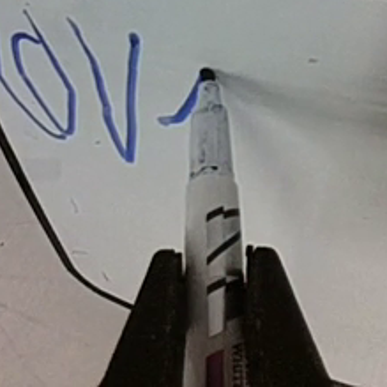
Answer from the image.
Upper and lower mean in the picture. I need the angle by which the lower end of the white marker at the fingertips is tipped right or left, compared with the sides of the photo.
right by 2 deg

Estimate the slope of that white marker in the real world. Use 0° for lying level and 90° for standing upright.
24 deg

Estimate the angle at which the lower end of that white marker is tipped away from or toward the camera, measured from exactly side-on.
toward the camera by 47 deg

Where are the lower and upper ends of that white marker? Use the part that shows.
(218, 386) and (209, 69)

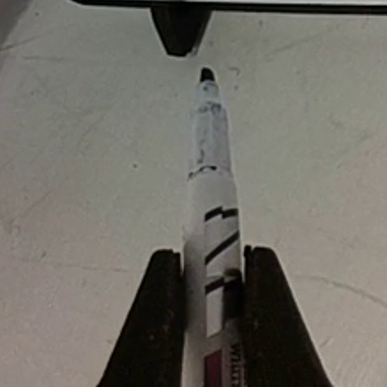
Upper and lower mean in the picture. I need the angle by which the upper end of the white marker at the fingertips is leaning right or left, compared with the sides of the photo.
left by 1 deg

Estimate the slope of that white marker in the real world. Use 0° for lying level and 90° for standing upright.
22 deg

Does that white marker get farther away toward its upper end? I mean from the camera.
yes

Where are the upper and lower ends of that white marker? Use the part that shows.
(209, 69) and (216, 386)

